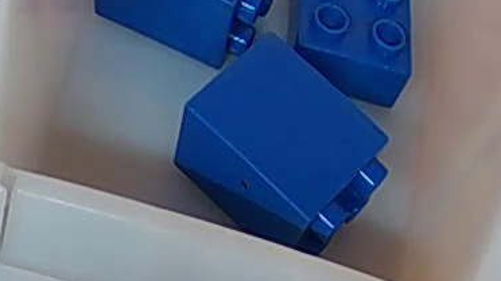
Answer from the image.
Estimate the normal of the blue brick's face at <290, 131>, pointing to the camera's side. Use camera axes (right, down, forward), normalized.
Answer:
[0.18, -0.43, -0.88]
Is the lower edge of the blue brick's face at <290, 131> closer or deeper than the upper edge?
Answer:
Closer.
